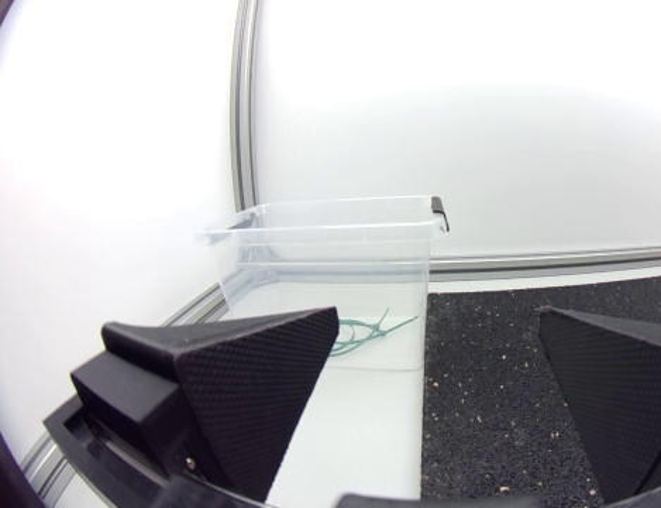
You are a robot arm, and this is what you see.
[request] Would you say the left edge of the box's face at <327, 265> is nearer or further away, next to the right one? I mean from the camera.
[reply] further away
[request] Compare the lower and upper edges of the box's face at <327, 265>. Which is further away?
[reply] lower
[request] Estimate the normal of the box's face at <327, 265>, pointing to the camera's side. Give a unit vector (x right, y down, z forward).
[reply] [-0.24, 0.62, -0.75]
